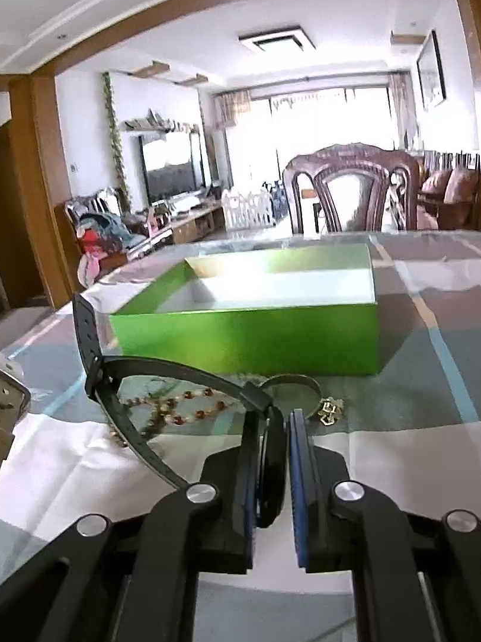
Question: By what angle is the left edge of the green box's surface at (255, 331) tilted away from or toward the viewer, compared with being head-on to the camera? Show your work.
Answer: Normal (right, down, forward): x=-0.26, y=0.46, z=-0.85
Result: 15° away.

